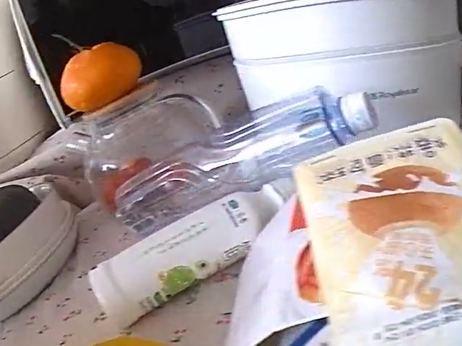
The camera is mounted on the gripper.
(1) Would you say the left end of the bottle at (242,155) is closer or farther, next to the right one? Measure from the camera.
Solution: farther
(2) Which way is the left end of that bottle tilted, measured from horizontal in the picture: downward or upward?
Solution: down
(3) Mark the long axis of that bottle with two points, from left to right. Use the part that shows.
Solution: (120,223) and (372,105)
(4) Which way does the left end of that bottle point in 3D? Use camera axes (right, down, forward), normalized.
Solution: (-0.83, 0.40, 0.40)
